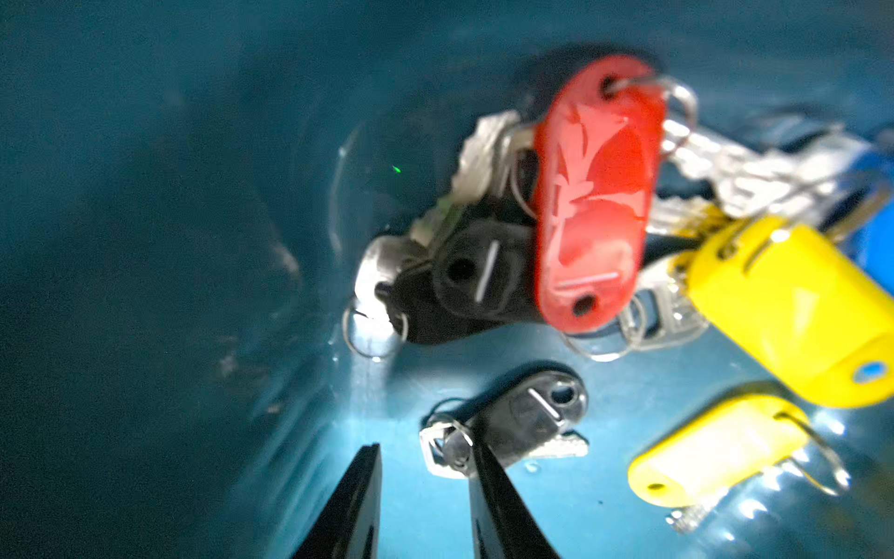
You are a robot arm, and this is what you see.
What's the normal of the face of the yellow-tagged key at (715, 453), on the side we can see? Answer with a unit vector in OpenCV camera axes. [-0.18, 0.40, -0.90]
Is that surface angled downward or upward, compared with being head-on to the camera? down
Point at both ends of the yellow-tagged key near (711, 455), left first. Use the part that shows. (639, 499) and (795, 405)
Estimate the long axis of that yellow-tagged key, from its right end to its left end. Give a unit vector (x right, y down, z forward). [-0.51, 0.74, 0.43]
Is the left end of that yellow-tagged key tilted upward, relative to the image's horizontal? no
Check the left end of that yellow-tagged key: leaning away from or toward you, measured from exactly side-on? away
